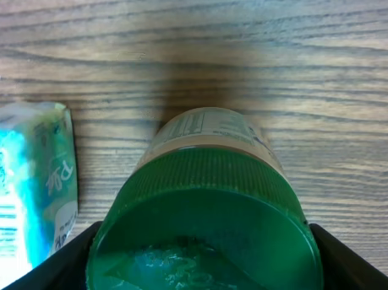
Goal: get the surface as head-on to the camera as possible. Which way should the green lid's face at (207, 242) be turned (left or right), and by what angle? 0°.
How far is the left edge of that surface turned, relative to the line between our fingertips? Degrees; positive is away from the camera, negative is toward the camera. -2
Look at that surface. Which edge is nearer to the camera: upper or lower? The upper edge.
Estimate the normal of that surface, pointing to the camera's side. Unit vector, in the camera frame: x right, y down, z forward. (-0.05, 0.22, -0.97)
